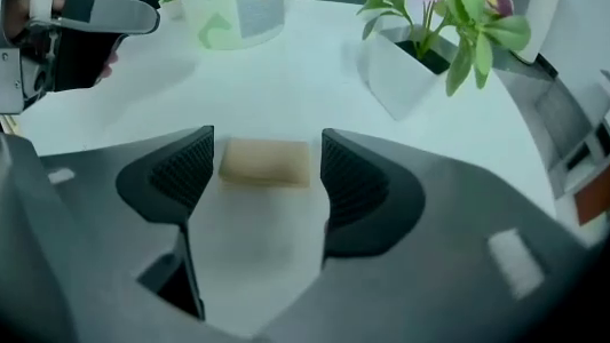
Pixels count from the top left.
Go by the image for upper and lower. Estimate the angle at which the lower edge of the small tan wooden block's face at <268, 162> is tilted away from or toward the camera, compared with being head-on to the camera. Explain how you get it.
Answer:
Normal (right, down, forward): x=0.08, y=-0.27, z=-0.96
Result: toward by 18°
